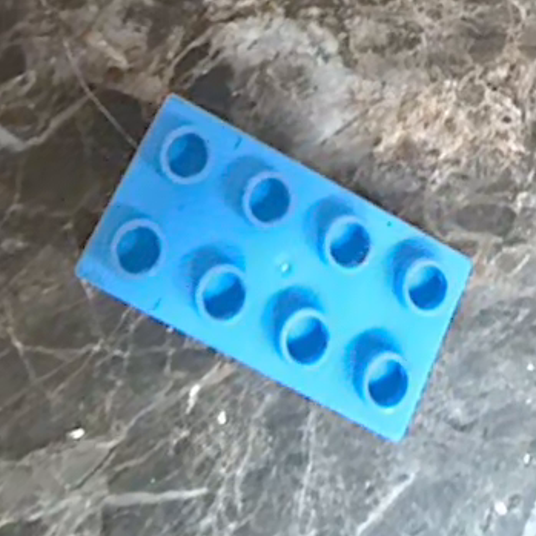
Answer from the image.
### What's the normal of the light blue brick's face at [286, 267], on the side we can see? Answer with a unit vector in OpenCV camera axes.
x=0.14, y=0.08, z=-0.99

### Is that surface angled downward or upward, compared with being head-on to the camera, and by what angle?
5° downward

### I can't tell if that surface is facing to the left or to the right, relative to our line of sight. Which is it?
to the right

